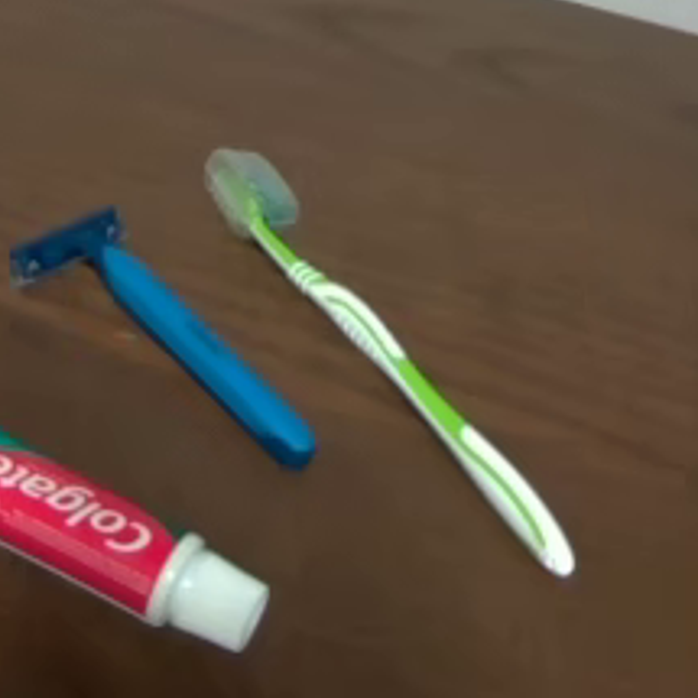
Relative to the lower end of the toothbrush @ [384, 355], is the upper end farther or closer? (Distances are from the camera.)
farther
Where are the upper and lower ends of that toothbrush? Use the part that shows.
[208, 157] and [574, 568]
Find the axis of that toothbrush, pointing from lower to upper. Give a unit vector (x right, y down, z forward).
[-0.59, -0.66, 0.47]
